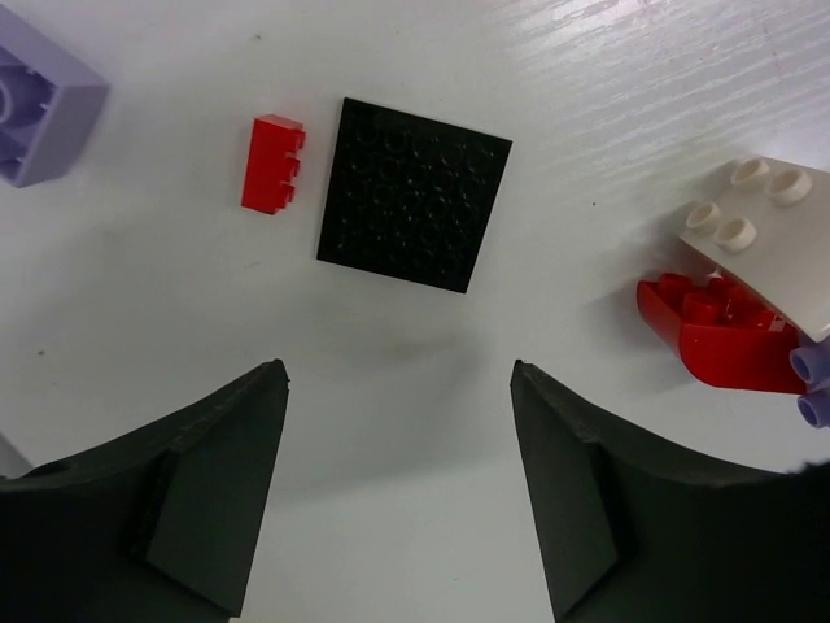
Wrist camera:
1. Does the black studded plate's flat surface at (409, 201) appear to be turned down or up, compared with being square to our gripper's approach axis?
up
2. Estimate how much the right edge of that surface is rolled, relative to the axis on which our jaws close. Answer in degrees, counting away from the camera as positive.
0
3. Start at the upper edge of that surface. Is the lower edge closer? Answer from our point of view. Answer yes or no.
no
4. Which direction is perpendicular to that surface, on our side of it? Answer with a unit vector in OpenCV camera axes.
(-0.01, 0.42, -0.91)
